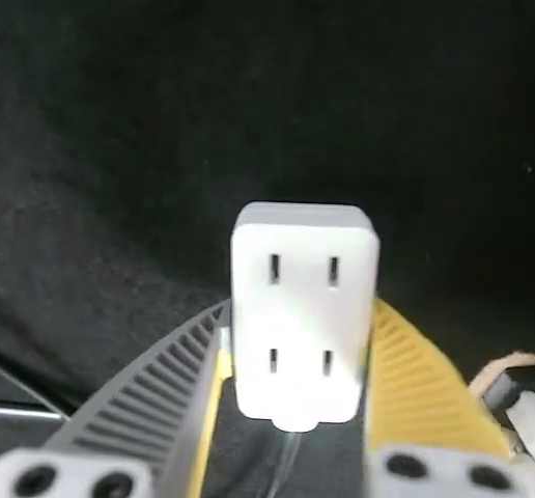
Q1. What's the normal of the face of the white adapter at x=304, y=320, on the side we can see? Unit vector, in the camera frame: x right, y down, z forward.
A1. [-0.05, 0.39, -0.92]

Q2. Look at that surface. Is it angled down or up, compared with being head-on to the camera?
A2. down

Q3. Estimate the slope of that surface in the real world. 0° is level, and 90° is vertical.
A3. 3°

